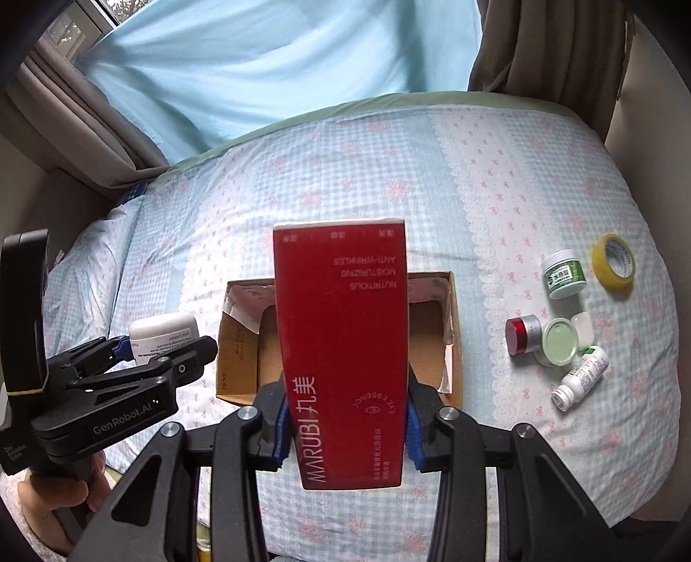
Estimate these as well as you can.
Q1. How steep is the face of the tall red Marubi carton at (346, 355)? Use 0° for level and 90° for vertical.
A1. 26°.

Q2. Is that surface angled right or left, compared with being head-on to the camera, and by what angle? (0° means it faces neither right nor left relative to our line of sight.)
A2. 0°.

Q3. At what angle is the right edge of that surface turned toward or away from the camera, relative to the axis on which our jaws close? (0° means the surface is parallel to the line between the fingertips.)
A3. 0°.

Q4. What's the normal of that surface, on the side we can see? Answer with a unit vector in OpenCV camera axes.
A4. (0.00, 0.04, -1.00)

